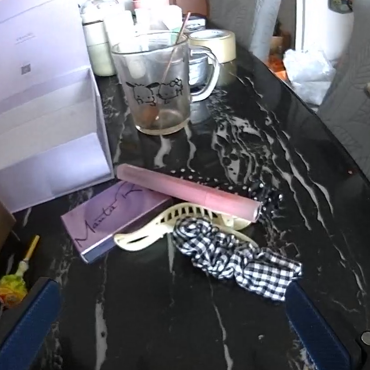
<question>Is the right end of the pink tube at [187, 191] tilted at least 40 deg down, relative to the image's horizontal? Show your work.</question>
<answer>Ends: right [258, 214]; left [116, 168]
Result: no</answer>
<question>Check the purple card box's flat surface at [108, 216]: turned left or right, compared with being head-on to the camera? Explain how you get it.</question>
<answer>Normal (right, down, forward): [-0.11, -0.70, -0.71]
Result: left</answer>
